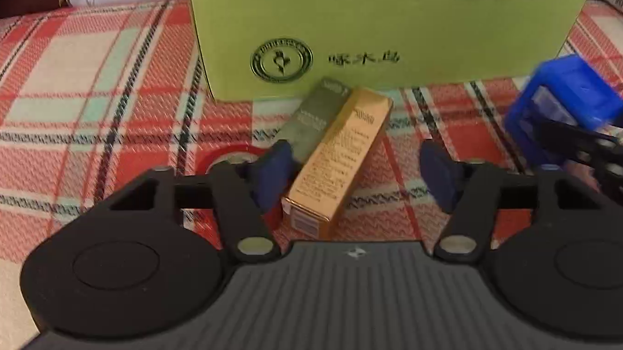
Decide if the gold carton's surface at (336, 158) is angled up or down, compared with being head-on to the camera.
Up.
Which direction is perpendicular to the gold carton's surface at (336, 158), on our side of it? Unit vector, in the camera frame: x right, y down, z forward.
x=0.01, y=-0.48, z=-0.88
